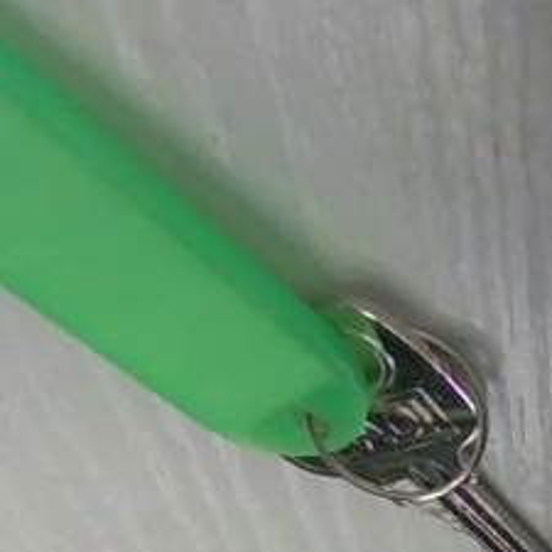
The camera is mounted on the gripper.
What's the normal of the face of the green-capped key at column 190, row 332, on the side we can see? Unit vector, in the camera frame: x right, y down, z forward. [-0.37, 0.64, -0.68]
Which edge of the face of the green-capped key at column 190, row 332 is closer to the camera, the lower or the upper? upper
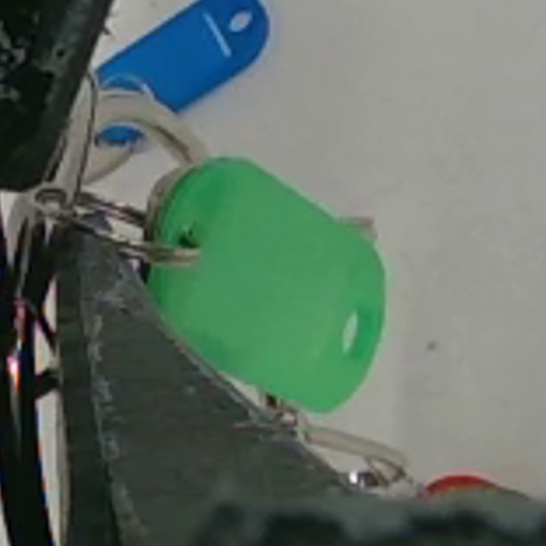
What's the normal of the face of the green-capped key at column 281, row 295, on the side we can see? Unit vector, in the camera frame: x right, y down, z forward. [0.77, 0.16, -0.62]
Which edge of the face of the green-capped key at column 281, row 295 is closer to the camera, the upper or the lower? upper
